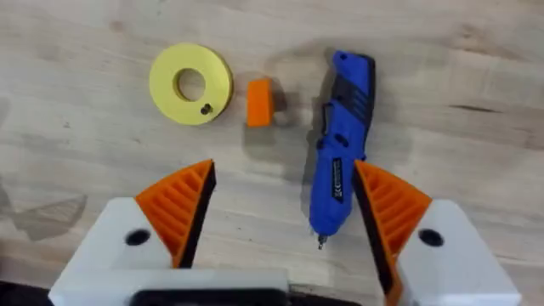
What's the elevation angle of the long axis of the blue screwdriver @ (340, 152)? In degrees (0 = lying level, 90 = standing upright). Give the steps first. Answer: Ends: lower (320, 248); upper (360, 53)
Axis, upper to lower (right, down, forward): (-0.16, 0.97, 0.21)
Up: (-0.05, 0.26, -0.96)
Result: 3°.
